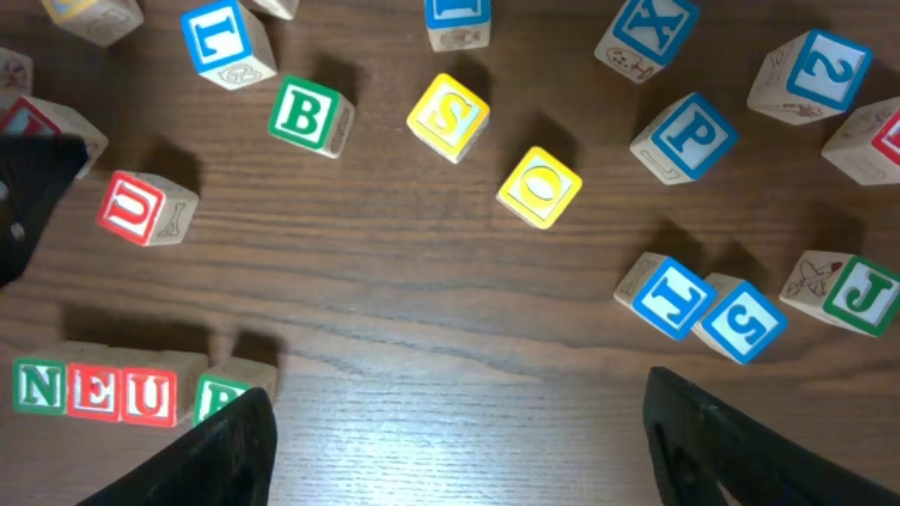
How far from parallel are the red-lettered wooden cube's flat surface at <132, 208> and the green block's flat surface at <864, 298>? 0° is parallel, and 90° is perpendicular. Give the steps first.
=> Normal (right, down, forward): [-0.05, 0.08, -1.00]
Other normal: [-0.06, 0.08, -1.00]
Result: 0 deg
